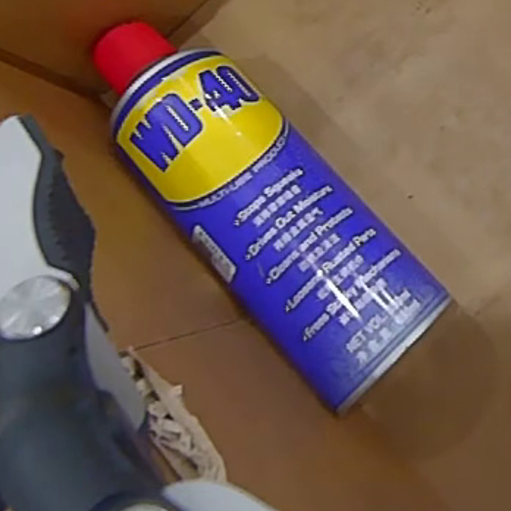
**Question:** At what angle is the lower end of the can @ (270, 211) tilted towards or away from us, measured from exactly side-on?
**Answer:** Towards us by 16 degrees

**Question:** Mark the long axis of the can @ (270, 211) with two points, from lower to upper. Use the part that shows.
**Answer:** (399, 360) and (141, 60)

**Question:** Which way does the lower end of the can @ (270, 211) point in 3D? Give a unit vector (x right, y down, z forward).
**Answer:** x=0.63, y=0.75, z=-0.22

